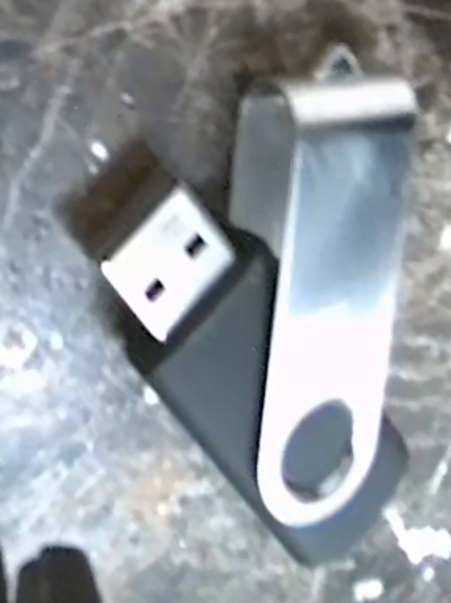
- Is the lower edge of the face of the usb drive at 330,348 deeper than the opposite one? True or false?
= True
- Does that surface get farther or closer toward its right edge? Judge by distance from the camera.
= Farther
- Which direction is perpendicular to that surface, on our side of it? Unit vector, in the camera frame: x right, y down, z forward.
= [0.56, 0.44, -0.70]
